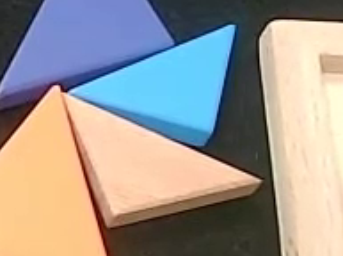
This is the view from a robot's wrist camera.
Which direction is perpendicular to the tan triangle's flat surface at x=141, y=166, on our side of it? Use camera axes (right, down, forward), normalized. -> (0.28, -0.49, -0.83)
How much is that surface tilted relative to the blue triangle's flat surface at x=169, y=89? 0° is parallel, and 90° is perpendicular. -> 3°.
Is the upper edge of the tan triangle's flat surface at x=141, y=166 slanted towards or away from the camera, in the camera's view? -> Away from the camera.
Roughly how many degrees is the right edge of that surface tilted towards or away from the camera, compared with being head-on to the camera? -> Away from the camera by 17°.
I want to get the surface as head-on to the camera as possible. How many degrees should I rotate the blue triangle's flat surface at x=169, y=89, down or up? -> Turn it down by 34°.
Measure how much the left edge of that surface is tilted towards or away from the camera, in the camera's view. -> Towards the camera by 16°.
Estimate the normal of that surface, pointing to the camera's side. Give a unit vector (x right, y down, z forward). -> (0.24, -0.51, -0.83)
